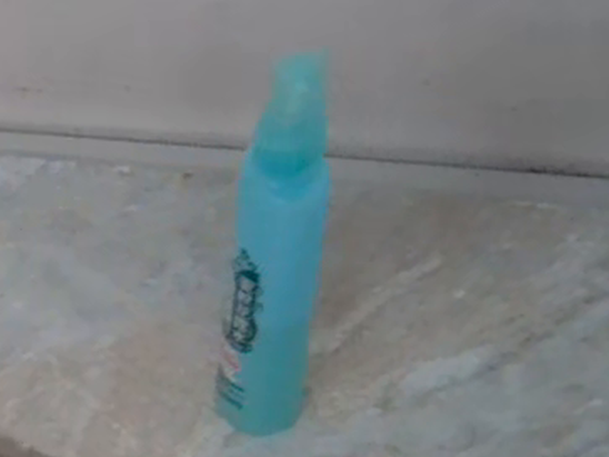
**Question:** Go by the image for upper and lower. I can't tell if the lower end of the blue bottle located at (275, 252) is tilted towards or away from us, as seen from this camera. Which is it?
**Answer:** away from us

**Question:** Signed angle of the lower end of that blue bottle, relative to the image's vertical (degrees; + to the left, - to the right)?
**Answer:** 7

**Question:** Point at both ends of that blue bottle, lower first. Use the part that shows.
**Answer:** (254, 434) and (299, 53)

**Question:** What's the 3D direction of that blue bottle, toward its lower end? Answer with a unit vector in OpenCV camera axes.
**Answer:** [-0.04, 0.71, 0.71]

